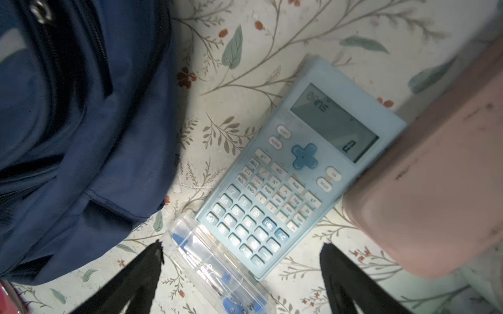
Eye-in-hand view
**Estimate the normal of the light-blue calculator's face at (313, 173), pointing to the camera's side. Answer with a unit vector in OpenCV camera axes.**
[-0.17, 0.14, -0.98]

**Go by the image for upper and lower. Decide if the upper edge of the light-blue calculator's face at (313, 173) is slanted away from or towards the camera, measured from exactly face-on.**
towards the camera

